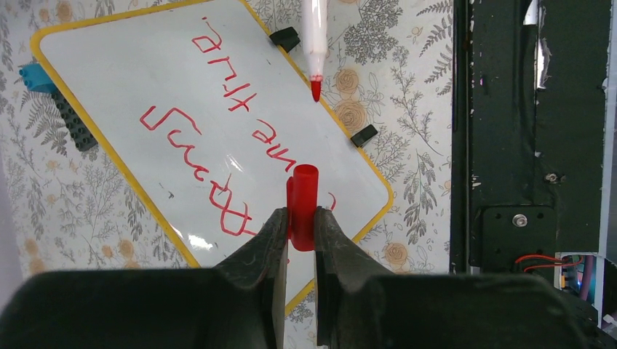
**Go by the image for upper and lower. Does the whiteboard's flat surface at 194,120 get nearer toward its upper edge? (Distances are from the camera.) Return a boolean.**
False

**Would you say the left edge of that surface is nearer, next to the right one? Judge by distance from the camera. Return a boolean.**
True

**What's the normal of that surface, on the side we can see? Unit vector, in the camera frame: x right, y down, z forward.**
(0.43, -0.37, -0.83)

